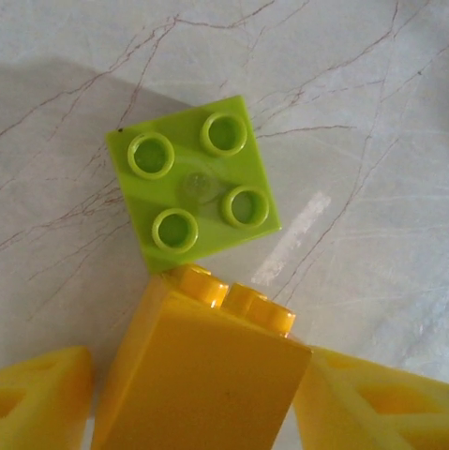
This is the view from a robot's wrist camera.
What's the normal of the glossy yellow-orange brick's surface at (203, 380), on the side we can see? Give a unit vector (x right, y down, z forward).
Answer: [0.26, 0.04, -0.96]
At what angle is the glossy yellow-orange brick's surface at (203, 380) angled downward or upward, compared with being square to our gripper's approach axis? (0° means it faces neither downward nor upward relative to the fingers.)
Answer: 24 degrees up.
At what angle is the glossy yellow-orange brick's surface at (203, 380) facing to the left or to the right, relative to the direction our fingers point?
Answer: 10 degrees right.
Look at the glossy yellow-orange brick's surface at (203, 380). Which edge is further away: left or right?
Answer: Right.
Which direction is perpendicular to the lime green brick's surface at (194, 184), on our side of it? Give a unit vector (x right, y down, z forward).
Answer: [0.22, 0.06, -0.97]
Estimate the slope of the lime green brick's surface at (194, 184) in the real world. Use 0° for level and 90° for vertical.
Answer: 3 degrees.
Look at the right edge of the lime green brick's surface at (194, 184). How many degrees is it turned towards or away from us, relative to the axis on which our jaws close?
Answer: 7 degrees away.
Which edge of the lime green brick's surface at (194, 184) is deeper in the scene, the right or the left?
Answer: Right.
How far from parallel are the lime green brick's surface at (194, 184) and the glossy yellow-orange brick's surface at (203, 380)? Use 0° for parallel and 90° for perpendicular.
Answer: 3 degrees.
